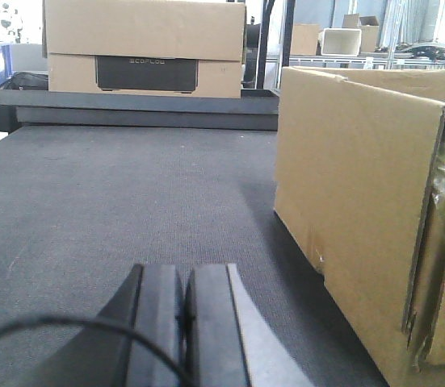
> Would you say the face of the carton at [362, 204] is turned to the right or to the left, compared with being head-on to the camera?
To the left.
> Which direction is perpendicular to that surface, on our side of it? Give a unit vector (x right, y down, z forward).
(-0.99, 0.05, -0.14)
